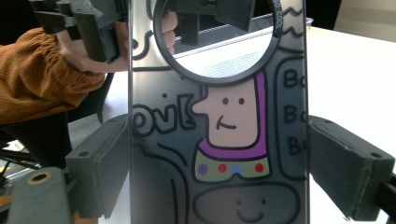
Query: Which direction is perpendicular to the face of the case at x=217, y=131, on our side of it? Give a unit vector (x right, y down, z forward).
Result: (-0.04, 0.02, -1.00)
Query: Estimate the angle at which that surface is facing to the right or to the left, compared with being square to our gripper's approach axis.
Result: To the left by 3°.
